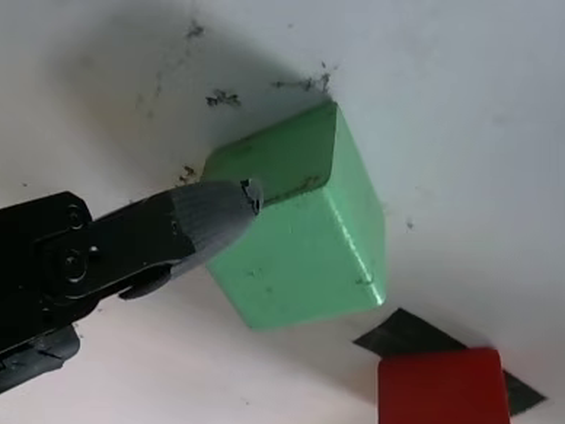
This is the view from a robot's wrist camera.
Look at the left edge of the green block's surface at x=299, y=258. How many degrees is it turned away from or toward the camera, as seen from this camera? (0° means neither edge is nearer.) away by 7 degrees
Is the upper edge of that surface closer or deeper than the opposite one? closer
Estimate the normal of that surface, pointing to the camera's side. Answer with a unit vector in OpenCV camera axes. [-0.12, 0.56, -0.82]
